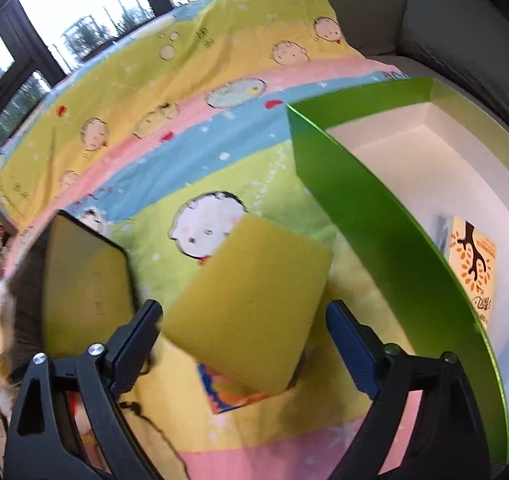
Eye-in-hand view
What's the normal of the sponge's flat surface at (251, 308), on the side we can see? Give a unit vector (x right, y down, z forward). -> (0.13, -0.53, -0.84)
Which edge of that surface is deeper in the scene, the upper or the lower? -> the upper edge
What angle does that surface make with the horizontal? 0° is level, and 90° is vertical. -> 22°
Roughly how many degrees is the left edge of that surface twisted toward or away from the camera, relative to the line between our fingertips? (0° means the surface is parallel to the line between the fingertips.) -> 6° toward the camera
